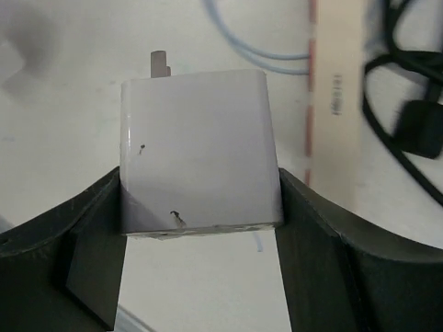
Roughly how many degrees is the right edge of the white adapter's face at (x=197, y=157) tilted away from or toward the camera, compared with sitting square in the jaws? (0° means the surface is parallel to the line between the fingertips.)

toward by 4 degrees

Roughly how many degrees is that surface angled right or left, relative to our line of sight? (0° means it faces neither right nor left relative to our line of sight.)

left by 6 degrees

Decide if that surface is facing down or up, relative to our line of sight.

up

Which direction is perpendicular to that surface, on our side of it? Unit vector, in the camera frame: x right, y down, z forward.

(-0.03, -0.17, -0.98)

